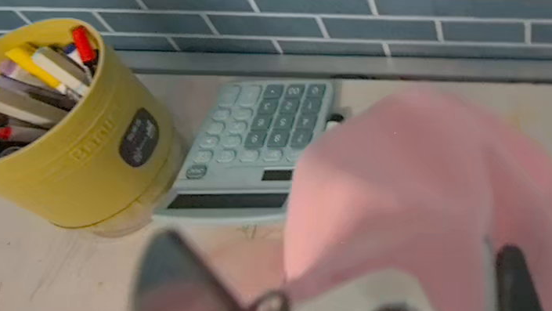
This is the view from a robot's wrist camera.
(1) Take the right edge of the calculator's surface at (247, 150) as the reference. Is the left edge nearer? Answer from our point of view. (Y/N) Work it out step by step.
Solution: Normal (right, down, forward): x=-0.31, y=-0.53, z=-0.79
Result: N
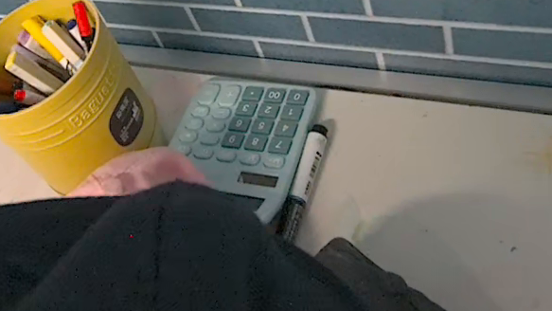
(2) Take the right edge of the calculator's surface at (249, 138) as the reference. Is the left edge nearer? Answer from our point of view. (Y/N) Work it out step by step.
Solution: Normal (right, down, forward): x=-0.23, y=-0.61, z=-0.75
Result: N
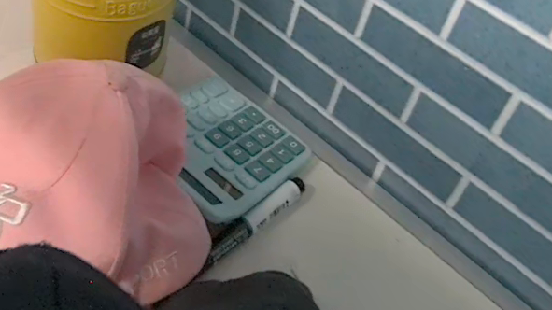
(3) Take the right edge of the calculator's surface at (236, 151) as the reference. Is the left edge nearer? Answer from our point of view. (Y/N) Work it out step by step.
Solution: Normal (right, down, forward): x=0.31, y=-0.71, z=-0.63
Result: Y
